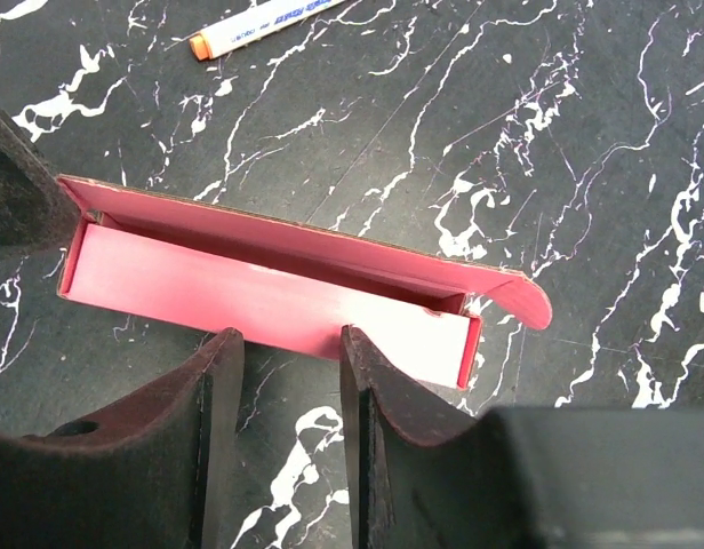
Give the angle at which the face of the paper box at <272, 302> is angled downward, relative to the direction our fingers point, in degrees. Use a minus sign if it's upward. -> -43
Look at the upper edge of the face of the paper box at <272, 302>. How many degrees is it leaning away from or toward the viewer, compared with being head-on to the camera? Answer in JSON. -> {"direction": "toward", "degrees": 10}
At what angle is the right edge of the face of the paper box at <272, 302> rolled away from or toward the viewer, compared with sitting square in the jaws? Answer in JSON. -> {"direction": "away", "degrees": 5}
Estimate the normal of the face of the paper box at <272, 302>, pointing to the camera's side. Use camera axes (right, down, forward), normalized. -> (0.17, 0.11, -0.98)
